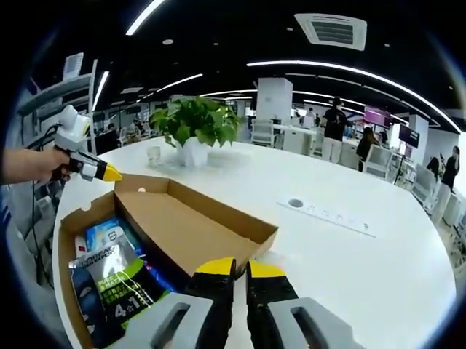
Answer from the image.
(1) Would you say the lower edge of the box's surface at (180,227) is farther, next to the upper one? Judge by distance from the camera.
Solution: no
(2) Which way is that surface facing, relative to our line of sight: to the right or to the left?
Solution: to the right
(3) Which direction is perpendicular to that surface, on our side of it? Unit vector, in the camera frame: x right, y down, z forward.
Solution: [0.29, -0.96, -0.04]
